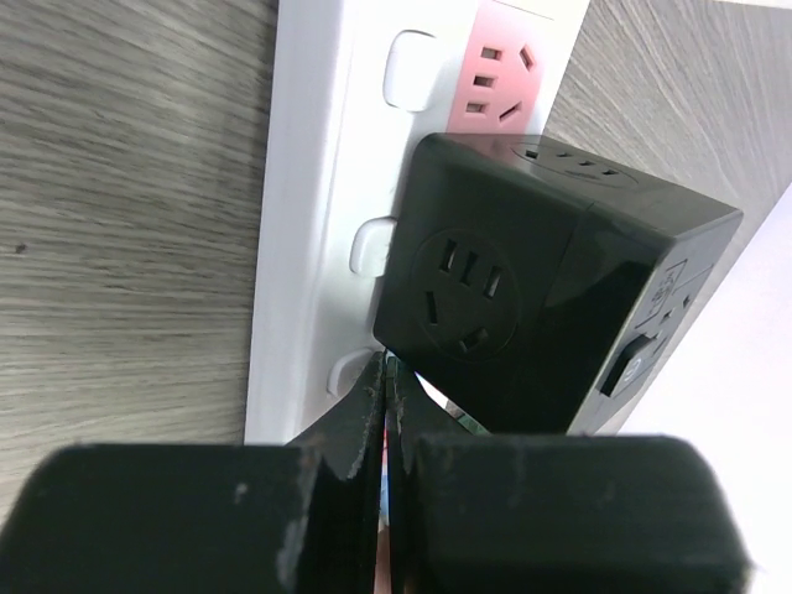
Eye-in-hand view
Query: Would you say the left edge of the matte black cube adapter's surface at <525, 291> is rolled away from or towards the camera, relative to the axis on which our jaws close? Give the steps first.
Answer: Normal (right, down, forward): x=-0.71, y=0.19, z=-0.68
Line between the fingertips: x=1.00, y=0.00, z=0.01
Result: Away.
